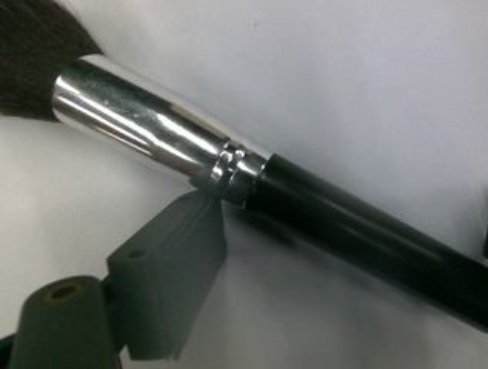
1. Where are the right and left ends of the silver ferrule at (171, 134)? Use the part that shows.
(258, 178) and (59, 76)
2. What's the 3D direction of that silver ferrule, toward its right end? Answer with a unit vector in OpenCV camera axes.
(0.87, 0.46, -0.17)
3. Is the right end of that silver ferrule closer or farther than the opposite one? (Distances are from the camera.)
Closer
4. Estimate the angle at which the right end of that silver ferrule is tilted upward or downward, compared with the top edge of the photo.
27° down
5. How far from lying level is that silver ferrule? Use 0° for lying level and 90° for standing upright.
0°
